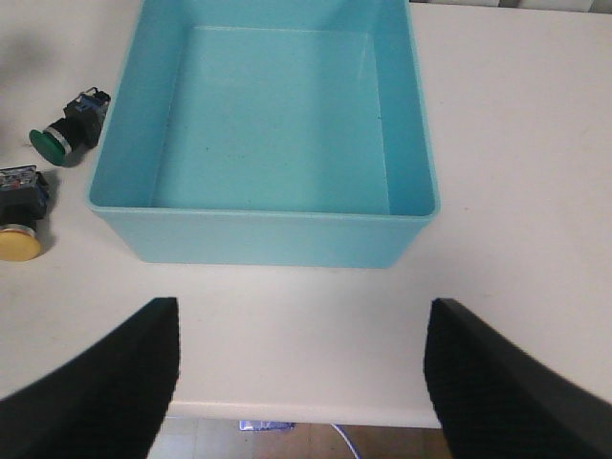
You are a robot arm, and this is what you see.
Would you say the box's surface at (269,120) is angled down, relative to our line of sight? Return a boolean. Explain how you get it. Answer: Normal (right, down, forward): (0.05, -0.47, -0.88)
Result: False
